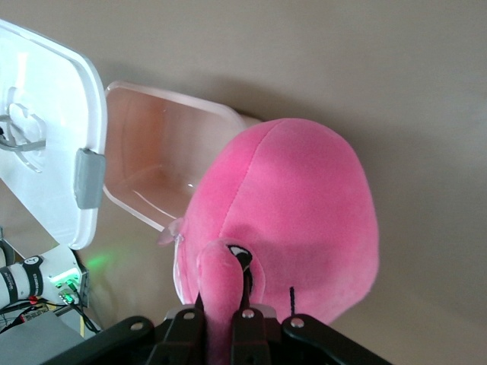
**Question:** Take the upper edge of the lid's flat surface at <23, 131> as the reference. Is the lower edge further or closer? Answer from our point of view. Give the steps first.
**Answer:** Normal (right, down, forward): x=-0.46, y=0.27, z=-0.85
Result: Further.

